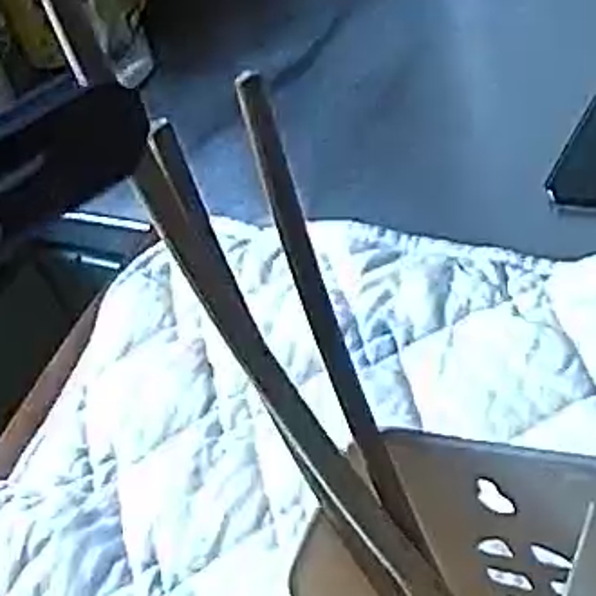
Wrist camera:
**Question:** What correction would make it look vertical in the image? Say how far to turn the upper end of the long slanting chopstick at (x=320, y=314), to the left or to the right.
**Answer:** turn it 20° to the right

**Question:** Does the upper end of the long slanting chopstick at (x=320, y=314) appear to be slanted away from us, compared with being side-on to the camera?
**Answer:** no

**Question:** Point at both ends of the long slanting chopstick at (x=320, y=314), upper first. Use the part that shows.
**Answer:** (x=246, y=71) and (x=416, y=549)

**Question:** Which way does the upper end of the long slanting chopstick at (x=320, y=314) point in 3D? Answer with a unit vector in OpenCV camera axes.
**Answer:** x=-0.33, y=-0.89, z=-0.30

